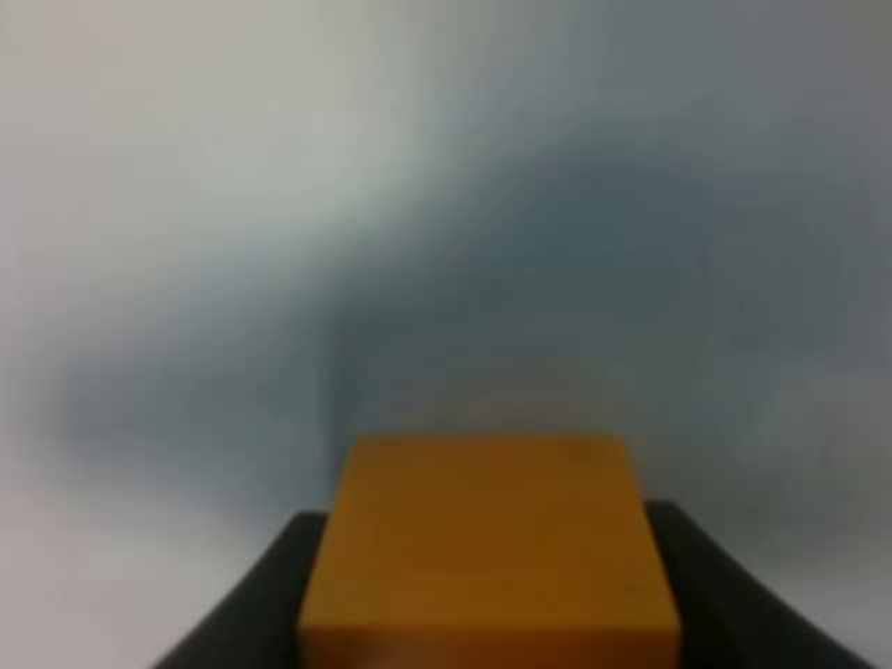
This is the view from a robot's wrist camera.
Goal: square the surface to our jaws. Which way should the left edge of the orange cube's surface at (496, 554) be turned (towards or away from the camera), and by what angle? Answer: Turn it towards the camera by 3°
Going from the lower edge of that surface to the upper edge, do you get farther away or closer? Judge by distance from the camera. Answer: Farther away
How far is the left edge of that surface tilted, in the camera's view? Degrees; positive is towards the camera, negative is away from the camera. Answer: 0
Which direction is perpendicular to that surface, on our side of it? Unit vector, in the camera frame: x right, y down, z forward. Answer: [-0.03, -0.89, -0.45]
